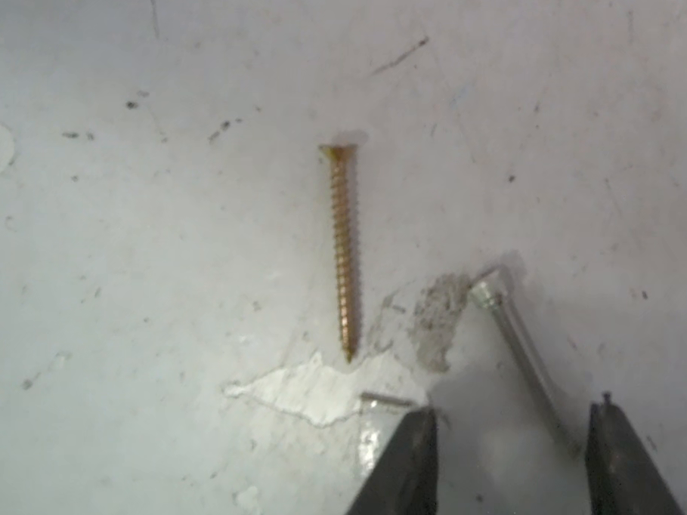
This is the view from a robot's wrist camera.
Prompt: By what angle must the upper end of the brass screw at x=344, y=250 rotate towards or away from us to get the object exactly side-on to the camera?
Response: Turn it away from us by 6 deg

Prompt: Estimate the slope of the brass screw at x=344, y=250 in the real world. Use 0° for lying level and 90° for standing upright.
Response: 4 deg

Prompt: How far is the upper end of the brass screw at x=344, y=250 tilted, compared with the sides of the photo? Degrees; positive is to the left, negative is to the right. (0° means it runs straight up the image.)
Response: 4

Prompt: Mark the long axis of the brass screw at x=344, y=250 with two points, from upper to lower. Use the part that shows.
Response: x=338, y=145 and x=351, y=361

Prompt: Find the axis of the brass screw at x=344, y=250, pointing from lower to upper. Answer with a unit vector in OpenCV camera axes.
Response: (-0.09, -0.99, -0.12)

